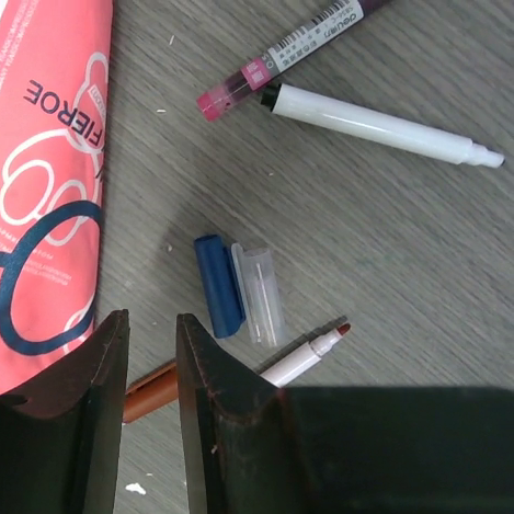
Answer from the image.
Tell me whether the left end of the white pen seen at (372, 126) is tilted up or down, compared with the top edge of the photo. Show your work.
Ends: left (263, 93); right (502, 164)
Result: up
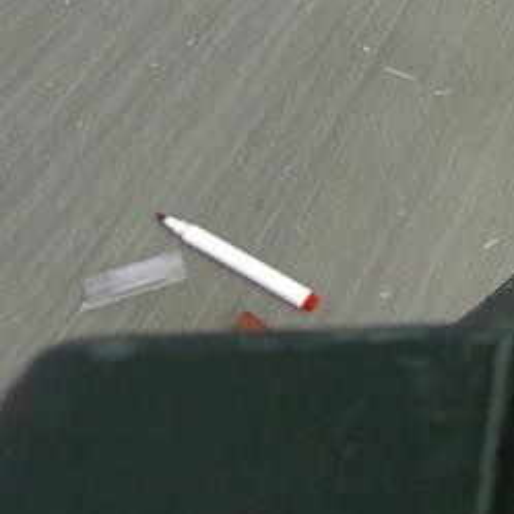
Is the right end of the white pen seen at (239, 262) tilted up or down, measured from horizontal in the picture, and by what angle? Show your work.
Ends: right (317, 305); left (157, 215)
Result: 29 deg down
